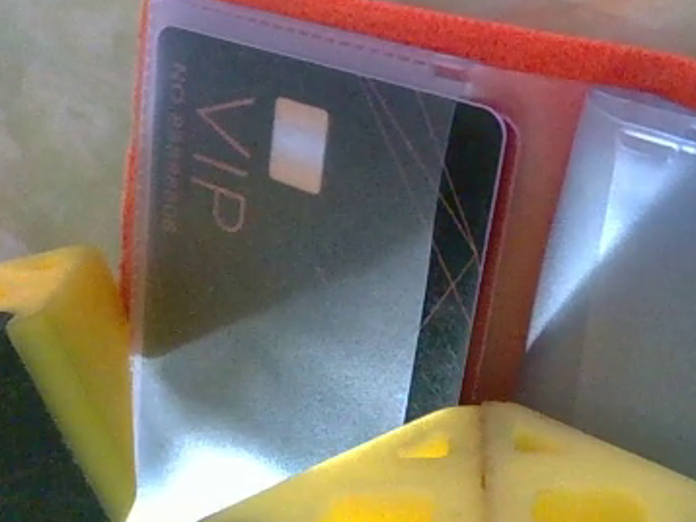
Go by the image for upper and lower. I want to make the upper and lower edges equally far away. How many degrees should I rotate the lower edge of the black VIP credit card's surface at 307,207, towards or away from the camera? turn it 17 degrees towards the camera
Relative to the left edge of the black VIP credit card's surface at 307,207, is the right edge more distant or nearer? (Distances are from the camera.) nearer
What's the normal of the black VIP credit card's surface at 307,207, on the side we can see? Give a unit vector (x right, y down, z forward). (-0.57, 0.29, -0.77)
